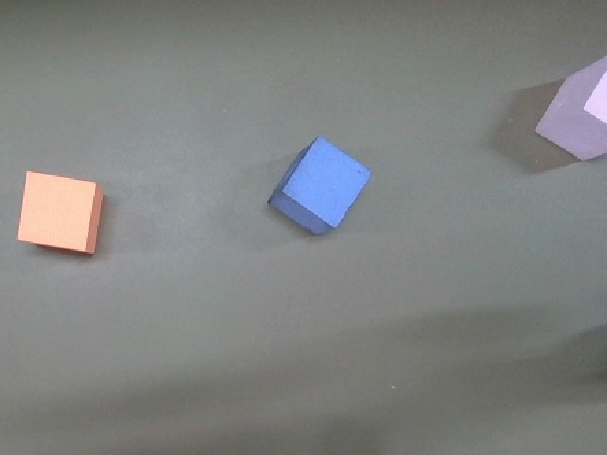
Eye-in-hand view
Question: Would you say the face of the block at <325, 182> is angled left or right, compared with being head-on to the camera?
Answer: right

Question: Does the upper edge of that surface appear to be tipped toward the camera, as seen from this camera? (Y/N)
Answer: N

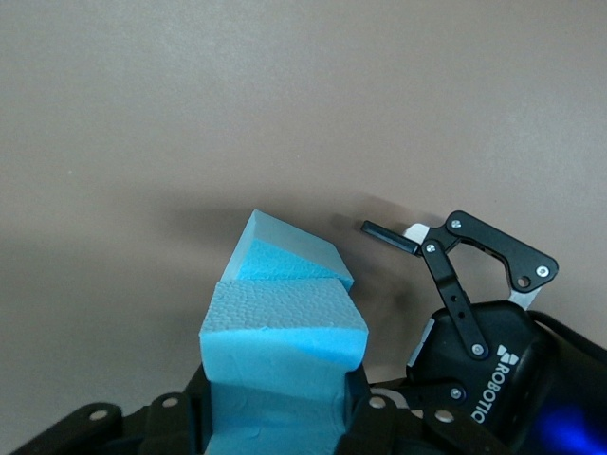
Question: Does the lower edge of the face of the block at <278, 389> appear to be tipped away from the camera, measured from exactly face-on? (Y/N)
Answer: Y

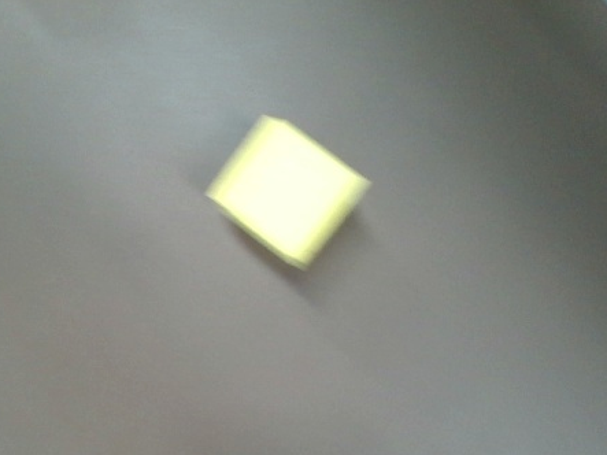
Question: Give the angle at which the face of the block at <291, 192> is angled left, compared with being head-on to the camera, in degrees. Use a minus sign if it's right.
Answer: -1

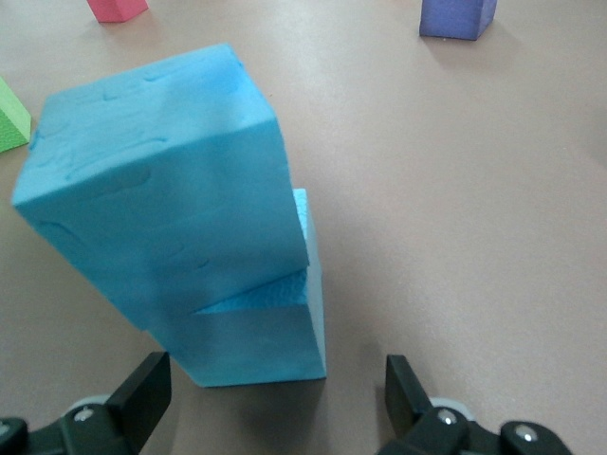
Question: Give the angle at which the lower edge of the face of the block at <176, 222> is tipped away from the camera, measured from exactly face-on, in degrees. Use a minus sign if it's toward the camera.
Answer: 41

